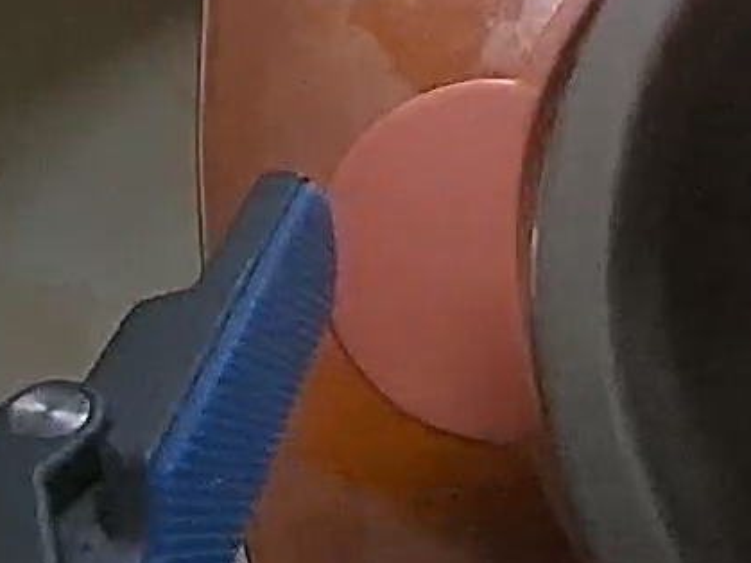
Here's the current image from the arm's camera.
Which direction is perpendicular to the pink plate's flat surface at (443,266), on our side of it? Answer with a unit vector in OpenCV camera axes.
(-0.07, -0.25, -0.97)
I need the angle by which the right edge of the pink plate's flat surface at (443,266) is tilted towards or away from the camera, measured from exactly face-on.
1 degree towards
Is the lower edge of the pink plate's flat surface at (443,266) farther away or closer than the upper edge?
Closer
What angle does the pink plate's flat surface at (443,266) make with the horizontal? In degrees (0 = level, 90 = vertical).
8 degrees
